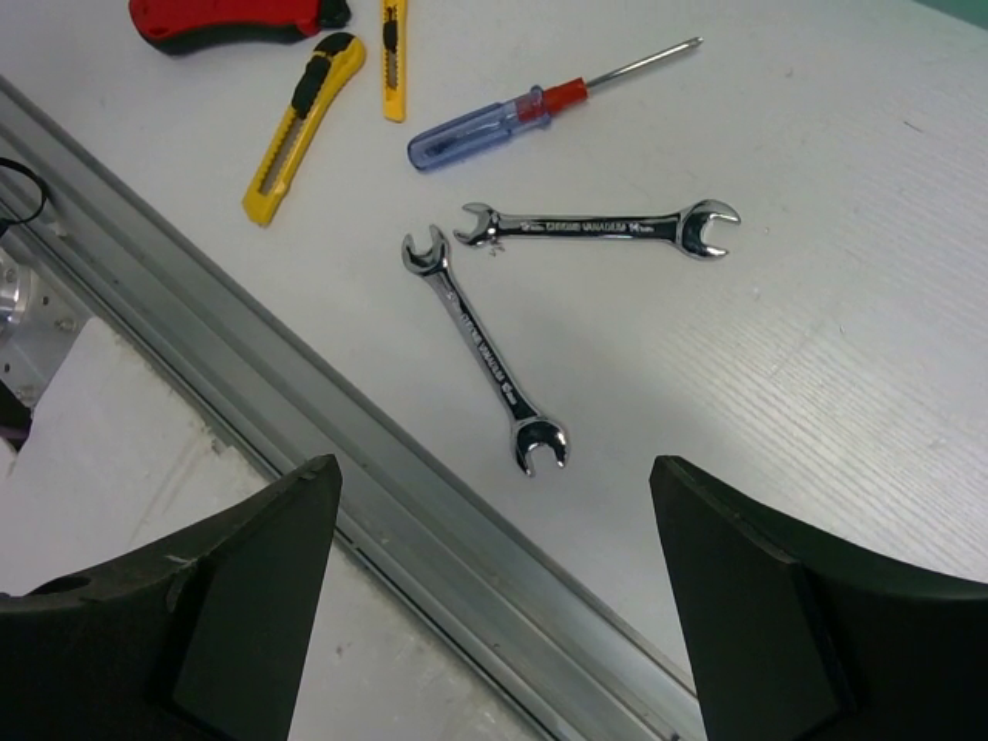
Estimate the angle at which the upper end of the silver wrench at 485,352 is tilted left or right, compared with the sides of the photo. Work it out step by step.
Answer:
Ends: upper 414,230; lower 555,471
Result: 30° left.
